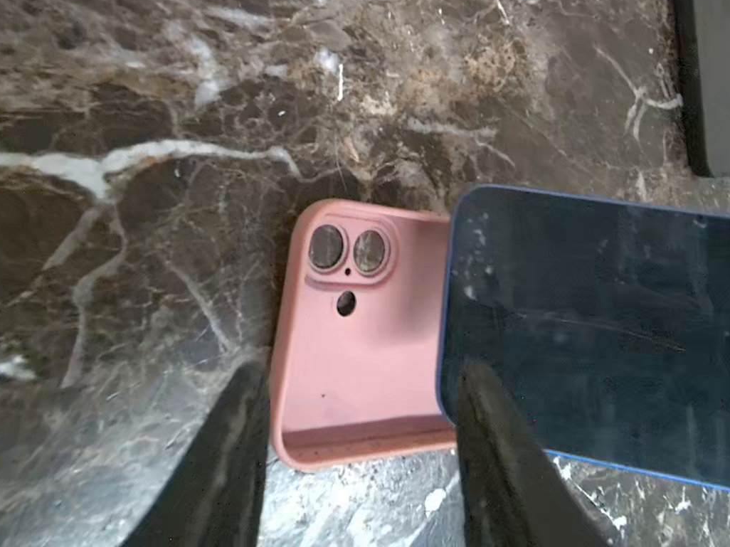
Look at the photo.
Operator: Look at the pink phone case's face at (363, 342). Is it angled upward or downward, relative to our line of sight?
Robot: Down.
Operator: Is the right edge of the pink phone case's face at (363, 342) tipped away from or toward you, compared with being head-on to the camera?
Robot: Away.
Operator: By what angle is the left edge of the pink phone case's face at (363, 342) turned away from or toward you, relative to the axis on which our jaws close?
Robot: Toward by 31 deg.
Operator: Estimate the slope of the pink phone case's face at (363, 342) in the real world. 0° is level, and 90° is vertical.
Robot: 0 deg.
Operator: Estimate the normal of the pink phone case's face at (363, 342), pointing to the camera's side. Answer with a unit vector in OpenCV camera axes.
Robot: x=0.53, y=0.13, z=-0.84
